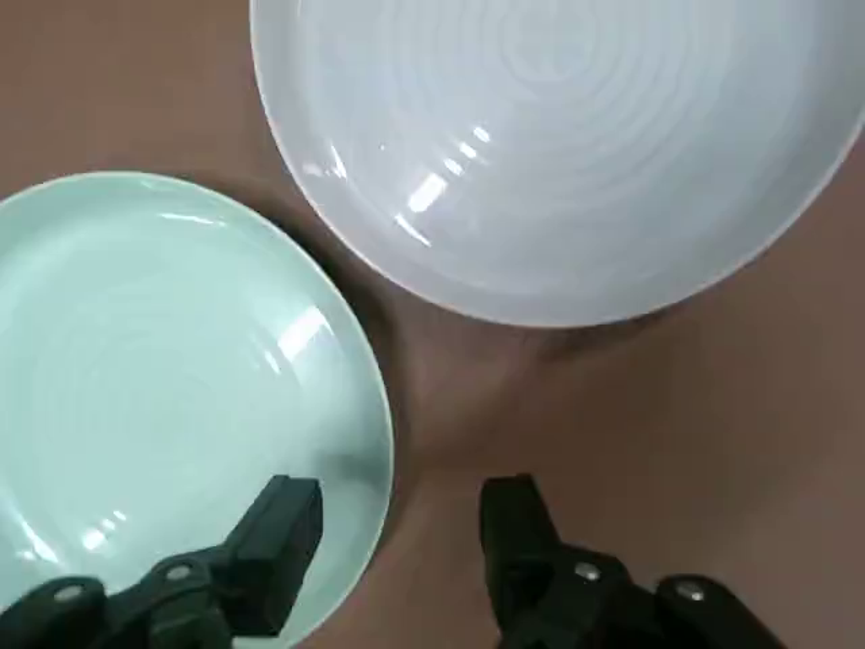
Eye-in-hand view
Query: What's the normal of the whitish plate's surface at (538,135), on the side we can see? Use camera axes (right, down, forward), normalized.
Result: x=-0.12, y=0.10, z=-0.99
